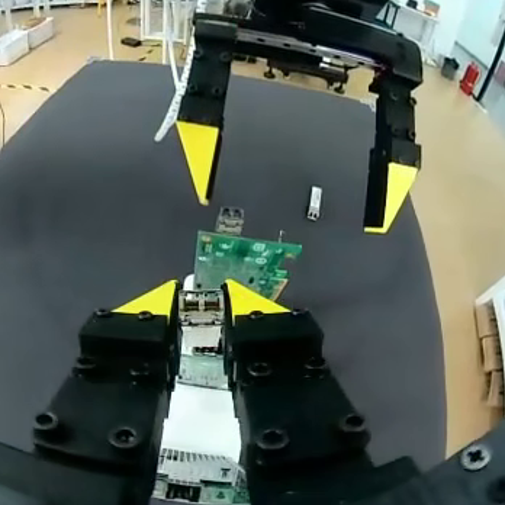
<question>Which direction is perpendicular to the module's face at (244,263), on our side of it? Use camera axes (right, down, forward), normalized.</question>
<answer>[-0.05, 0.83, -0.56]</answer>
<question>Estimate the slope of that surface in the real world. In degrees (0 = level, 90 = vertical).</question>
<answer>88 degrees</answer>
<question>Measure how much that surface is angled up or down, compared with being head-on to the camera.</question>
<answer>down by 58 degrees</answer>
